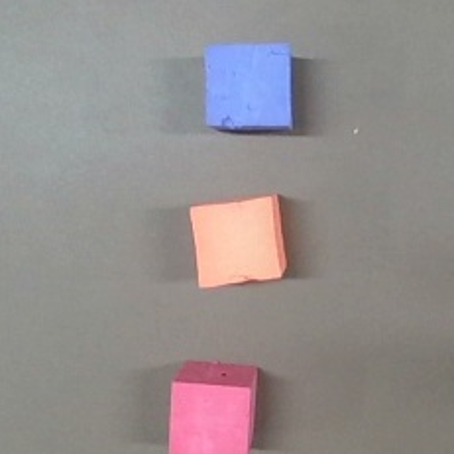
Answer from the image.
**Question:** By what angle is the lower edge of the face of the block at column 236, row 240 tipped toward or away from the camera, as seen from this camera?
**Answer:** 4 degrees away from the camera

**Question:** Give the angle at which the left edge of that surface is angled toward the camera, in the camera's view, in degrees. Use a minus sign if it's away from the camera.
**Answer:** -5

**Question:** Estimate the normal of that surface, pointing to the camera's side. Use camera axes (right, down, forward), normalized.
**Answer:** [-0.09, 0.05, -0.99]

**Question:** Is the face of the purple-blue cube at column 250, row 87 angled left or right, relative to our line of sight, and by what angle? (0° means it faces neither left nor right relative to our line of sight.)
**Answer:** 4 degrees left

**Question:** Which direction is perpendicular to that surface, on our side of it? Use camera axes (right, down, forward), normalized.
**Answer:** [-0.10, 0.04, -0.99]

